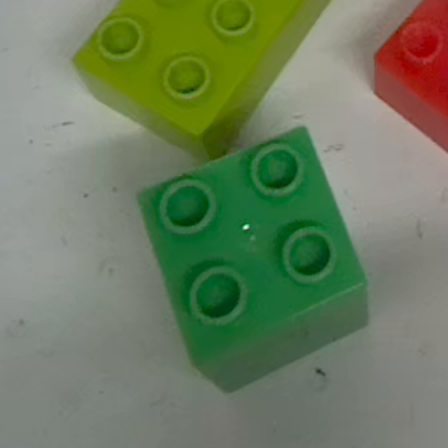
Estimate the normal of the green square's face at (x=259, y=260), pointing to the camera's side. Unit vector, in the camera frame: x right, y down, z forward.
(-0.13, -0.28, -0.95)
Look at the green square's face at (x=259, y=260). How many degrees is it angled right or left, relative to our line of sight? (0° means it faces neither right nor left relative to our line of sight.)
left by 6°
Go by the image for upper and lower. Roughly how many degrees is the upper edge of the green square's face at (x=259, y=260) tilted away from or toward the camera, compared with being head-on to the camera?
away by 14°
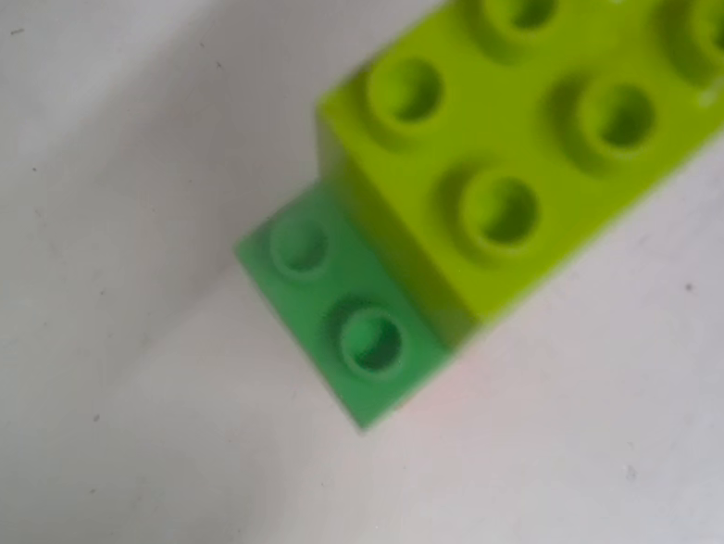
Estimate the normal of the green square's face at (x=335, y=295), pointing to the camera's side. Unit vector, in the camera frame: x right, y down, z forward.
(-0.05, -0.13, -0.99)
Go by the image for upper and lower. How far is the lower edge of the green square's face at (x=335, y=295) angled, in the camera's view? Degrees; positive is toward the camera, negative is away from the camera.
6
